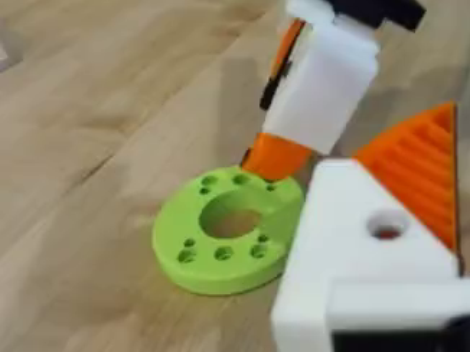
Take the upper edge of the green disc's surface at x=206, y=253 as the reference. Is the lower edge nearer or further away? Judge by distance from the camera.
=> nearer
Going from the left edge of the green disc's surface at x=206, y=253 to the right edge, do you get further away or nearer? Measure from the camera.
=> nearer
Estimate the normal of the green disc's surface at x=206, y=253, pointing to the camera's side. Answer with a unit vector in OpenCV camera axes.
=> [-0.17, -0.69, -0.70]
